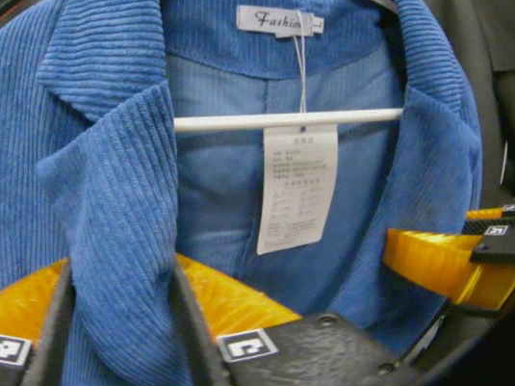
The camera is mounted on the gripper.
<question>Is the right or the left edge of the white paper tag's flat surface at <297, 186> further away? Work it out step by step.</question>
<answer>Normal (right, down, forward): x=0.31, y=0.39, z=-0.87
Result: Right.</answer>
